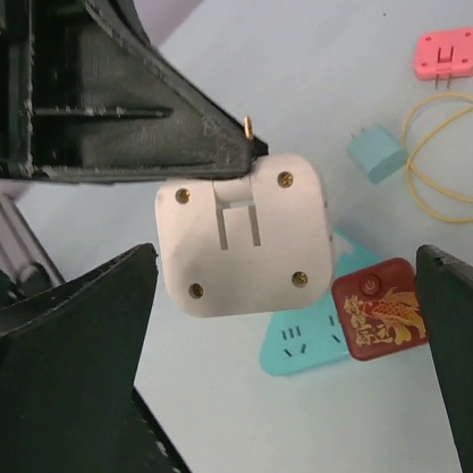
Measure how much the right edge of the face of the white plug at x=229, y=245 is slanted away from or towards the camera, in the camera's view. 18 degrees towards
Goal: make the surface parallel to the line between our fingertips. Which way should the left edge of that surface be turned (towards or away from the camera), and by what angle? turn it 10 degrees towards the camera
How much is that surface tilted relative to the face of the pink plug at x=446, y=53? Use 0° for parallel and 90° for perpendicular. 32 degrees
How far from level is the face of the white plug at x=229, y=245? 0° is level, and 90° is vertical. 33 degrees
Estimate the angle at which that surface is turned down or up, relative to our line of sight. 7 degrees down
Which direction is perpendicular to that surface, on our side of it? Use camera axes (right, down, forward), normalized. (-0.29, 0.10, -0.95)
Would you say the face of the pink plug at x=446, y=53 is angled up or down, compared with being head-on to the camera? up
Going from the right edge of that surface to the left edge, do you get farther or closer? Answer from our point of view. farther
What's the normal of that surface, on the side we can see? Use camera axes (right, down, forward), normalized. (-0.50, -0.38, -0.78)
